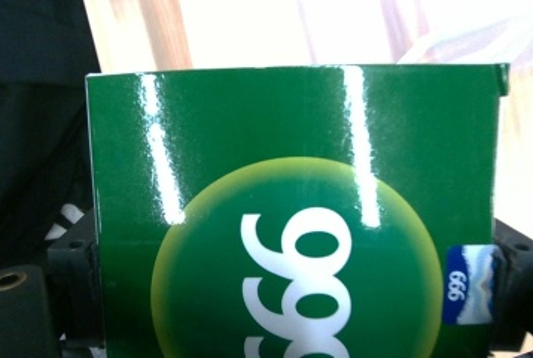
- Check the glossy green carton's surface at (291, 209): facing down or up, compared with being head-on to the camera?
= Down
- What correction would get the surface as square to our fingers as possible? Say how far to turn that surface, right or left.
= Turn it 1 deg right
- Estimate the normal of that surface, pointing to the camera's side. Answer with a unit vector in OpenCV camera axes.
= x=0.05, y=0.12, z=-0.99
